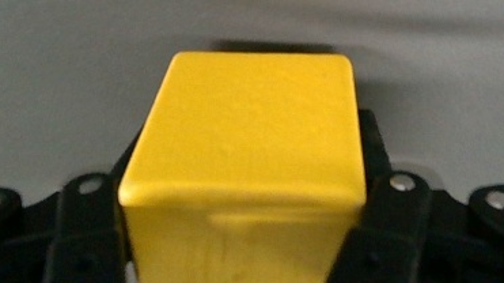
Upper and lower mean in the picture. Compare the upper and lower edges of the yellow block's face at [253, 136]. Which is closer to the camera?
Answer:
Lower
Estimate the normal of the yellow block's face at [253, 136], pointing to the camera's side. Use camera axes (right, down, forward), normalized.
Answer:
[-0.03, -0.71, -0.70]
